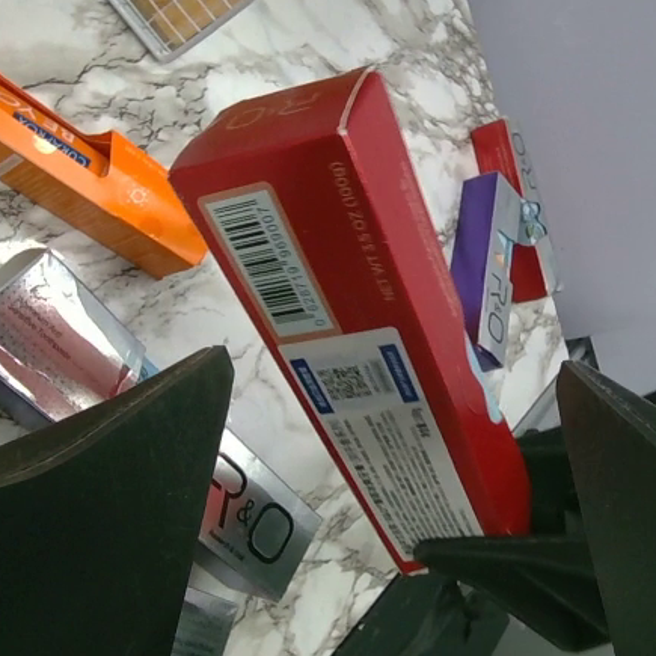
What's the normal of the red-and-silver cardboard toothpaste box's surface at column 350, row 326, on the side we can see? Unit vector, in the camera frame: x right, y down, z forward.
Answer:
(-0.23, 0.65, -0.72)
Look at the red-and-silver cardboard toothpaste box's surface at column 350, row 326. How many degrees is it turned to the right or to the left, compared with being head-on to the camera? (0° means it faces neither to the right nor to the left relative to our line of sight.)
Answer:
15° to the left
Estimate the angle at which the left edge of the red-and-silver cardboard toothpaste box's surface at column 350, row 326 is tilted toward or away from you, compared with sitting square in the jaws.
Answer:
7° away from me
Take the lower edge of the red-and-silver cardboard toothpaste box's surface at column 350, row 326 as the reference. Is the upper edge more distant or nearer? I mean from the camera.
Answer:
nearer
